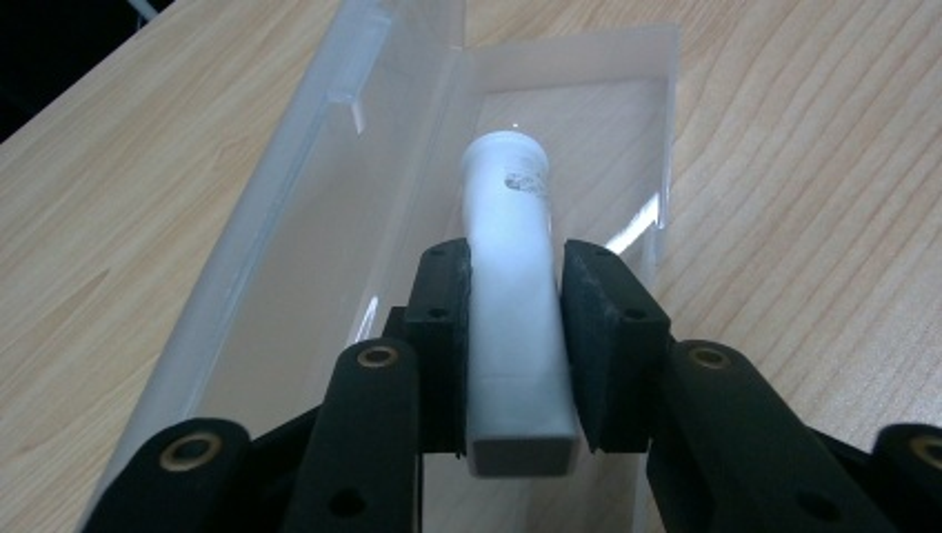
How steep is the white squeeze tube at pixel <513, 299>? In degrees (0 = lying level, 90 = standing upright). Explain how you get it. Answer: Ends: upper <504, 131>; lower <523, 475>
Axis, lower to upper (right, down, forward): x=-0.01, y=-0.86, z=0.51
Up: x=-0.31, y=-0.46, z=-0.83
Result: 1°.
